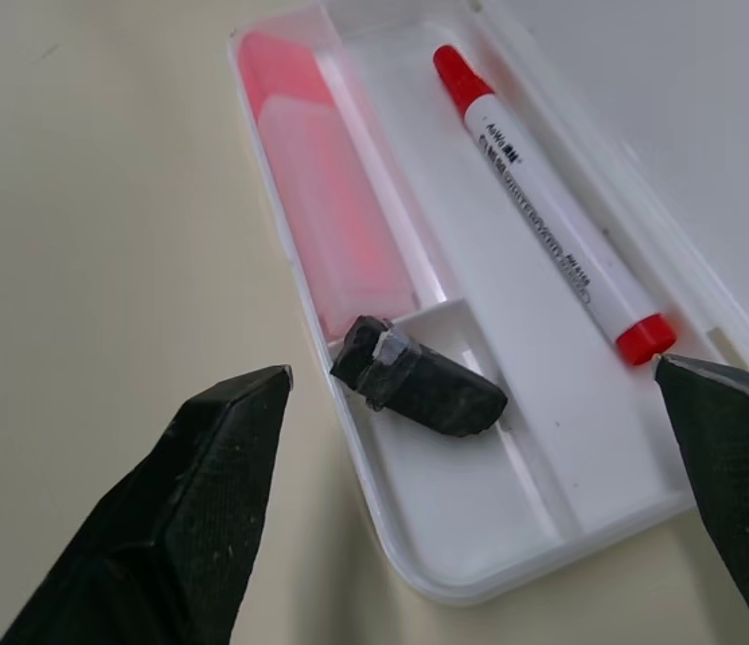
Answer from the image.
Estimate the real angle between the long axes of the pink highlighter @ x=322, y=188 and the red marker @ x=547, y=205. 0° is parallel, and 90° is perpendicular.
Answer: 5 deg
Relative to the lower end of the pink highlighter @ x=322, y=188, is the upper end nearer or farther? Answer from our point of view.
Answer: Farther
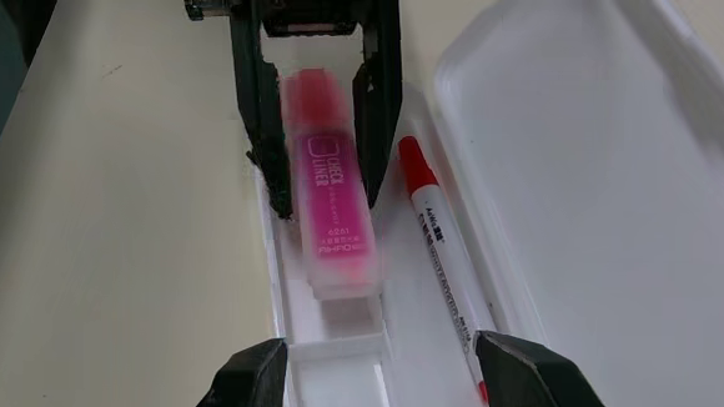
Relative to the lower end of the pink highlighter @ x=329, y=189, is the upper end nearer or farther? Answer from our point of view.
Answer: Farther
